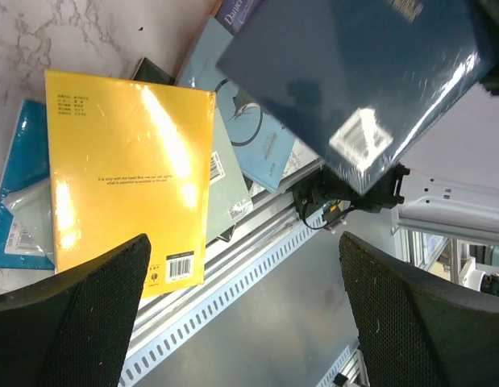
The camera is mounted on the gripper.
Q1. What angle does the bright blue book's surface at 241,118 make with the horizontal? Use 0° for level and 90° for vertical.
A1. 2 degrees

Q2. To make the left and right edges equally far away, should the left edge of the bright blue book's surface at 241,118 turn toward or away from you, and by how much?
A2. turn it away from me by 40 degrees

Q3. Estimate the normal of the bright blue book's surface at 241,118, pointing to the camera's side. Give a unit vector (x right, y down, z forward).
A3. [0.66, 0.13, -0.74]

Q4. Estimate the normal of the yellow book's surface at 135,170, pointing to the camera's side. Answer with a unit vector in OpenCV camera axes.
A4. [0.58, 0.24, -0.78]

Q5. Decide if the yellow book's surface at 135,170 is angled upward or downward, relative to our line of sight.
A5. down

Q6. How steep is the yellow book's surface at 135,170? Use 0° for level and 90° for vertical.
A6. 9 degrees

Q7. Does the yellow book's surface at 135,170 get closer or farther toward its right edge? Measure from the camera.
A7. farther

